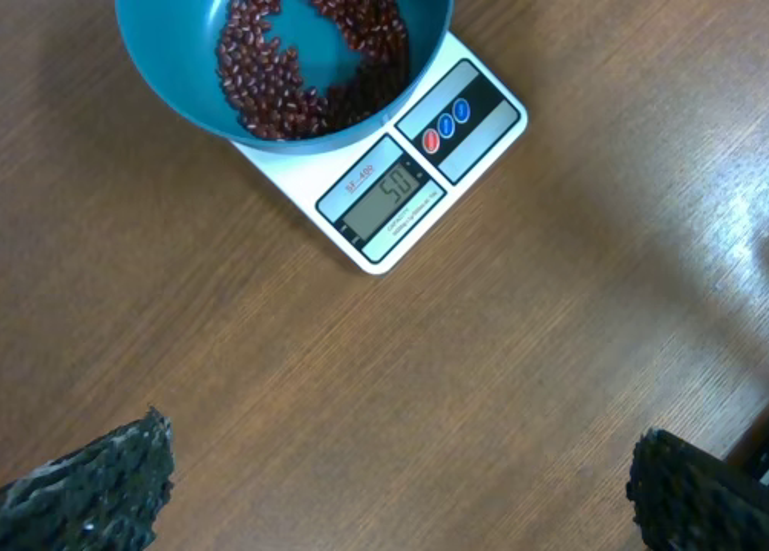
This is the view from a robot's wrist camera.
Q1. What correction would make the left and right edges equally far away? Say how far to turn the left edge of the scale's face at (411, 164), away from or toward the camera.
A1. Turn it 6° away from the camera.

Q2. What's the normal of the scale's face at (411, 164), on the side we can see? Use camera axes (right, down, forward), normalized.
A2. x=0.05, y=-0.03, z=-1.00

